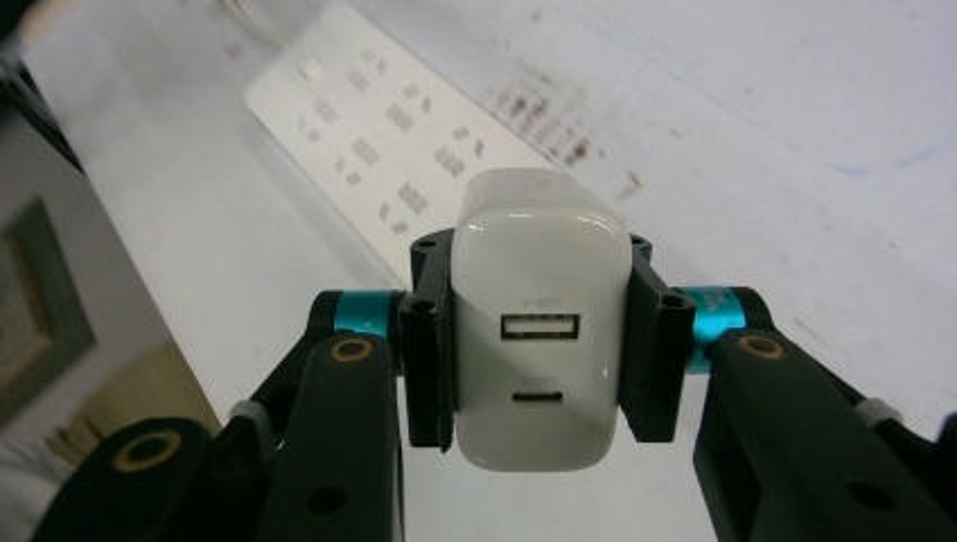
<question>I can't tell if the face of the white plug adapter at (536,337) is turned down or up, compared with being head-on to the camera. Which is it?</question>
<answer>Down</answer>
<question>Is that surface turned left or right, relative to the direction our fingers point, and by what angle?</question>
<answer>Left by 1 degree</answer>
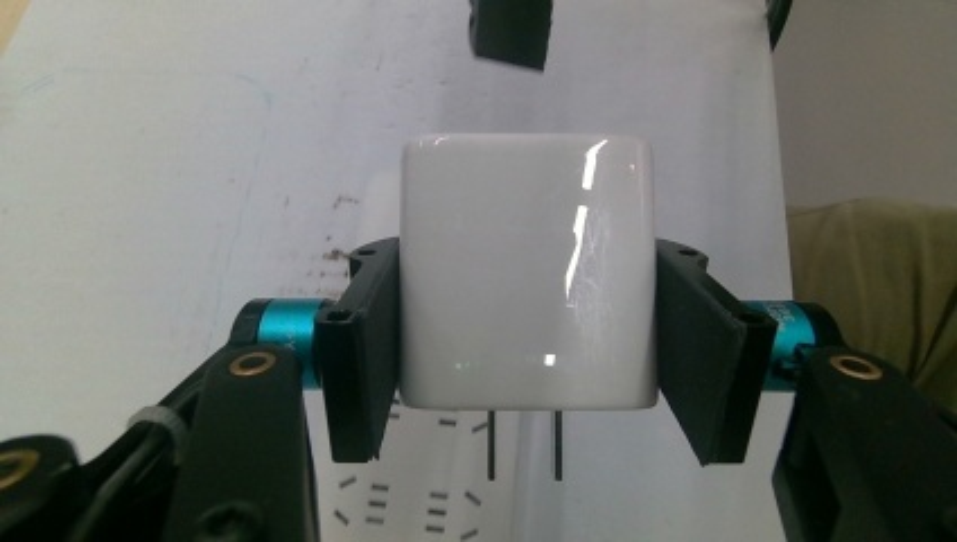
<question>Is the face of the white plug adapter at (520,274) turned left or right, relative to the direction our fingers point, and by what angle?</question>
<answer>Left by 1 degree</answer>
